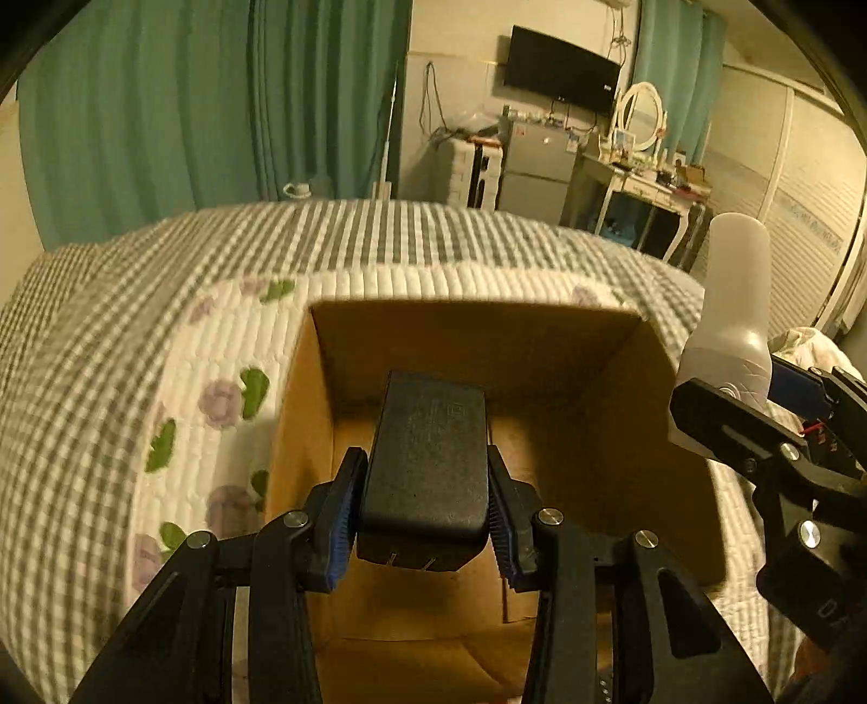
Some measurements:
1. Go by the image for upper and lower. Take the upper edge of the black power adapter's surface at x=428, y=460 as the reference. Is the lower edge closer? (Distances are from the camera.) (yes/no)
Yes.
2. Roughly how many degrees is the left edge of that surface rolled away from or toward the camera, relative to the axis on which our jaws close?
8° toward.
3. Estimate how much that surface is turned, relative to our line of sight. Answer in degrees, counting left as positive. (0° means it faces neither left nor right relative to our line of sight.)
-11
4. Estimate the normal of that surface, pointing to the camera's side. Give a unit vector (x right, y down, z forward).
[0.17, -0.75, -0.64]
